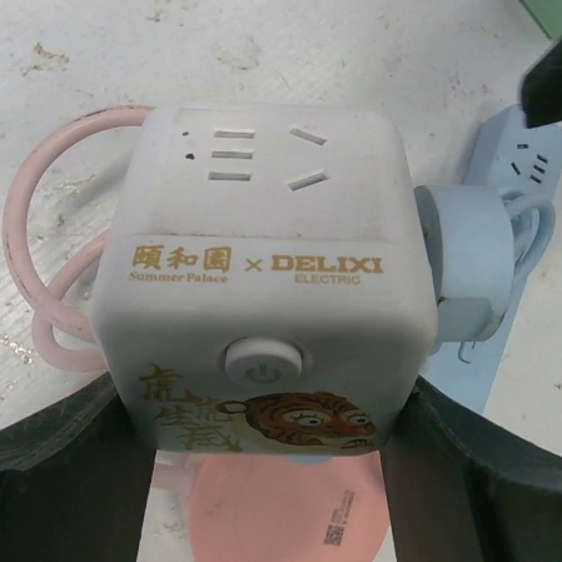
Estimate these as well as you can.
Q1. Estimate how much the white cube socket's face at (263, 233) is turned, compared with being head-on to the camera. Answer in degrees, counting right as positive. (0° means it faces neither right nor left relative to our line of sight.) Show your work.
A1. Normal (right, down, forward): [0.02, -0.60, -0.80]
Result: 0

